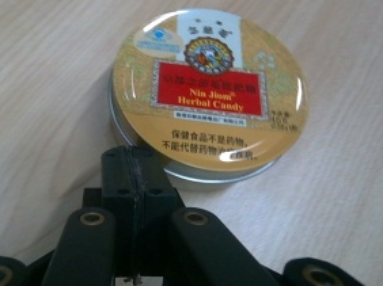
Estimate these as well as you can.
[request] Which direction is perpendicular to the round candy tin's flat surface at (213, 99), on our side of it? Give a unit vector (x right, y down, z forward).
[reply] [0.29, -0.41, -0.87]
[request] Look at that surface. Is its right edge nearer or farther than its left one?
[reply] Farther
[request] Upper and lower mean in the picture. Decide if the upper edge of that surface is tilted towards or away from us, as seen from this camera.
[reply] Away from us
